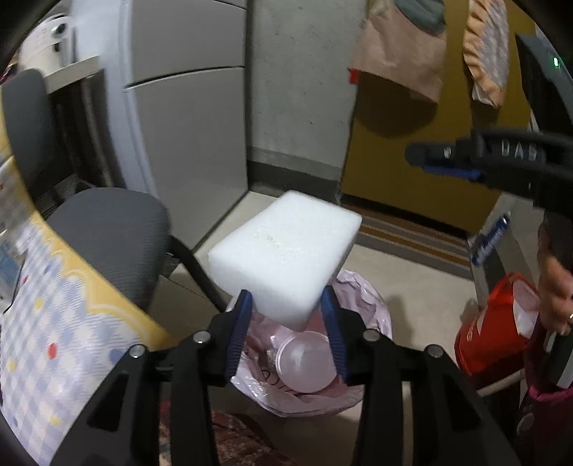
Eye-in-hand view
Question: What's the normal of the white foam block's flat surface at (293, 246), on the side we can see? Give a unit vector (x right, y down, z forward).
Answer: (0.11, -0.75, -0.65)

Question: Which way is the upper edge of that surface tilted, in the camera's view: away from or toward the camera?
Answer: away

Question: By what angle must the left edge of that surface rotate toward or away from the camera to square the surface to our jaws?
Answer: turn it 5 degrees away from the camera

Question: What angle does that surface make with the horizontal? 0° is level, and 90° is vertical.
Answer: 4 degrees

